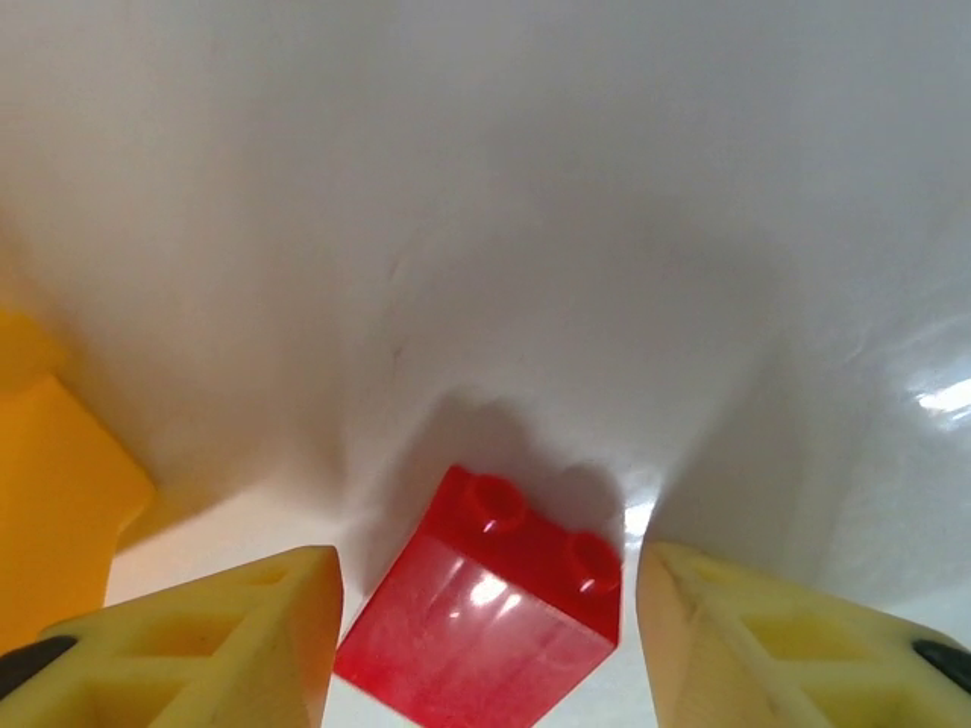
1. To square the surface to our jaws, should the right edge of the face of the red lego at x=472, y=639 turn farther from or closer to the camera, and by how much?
turn it 8° farther from the camera
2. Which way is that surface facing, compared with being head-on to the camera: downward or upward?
downward
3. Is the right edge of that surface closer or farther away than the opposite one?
closer
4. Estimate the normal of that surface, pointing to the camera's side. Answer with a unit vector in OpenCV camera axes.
[-0.15, 0.36, -0.92]
